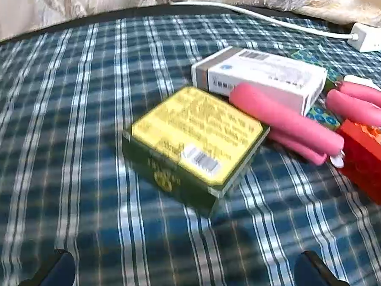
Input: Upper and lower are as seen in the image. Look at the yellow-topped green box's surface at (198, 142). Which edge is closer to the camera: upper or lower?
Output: Lower
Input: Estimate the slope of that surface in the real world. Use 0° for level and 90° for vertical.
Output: 2°
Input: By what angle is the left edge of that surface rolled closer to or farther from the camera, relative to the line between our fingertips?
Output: Closer by 4°
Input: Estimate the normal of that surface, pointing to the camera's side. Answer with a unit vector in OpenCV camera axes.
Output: [0.10, -0.66, -0.74]
